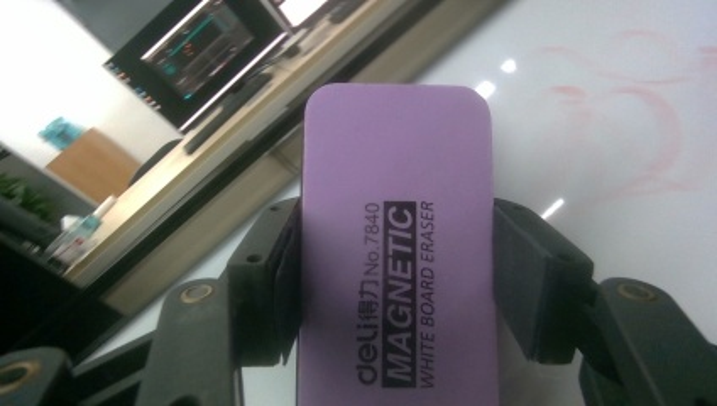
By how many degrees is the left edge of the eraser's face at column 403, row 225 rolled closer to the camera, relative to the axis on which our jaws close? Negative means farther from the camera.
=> -5
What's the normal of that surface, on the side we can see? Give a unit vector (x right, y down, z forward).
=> [-0.09, -0.07, -0.99]
